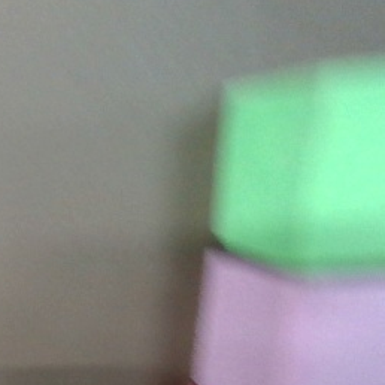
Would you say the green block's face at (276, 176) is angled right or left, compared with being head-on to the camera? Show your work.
Normal (right, down, forward): [-0.89, 0.02, -0.46]
Result: Left

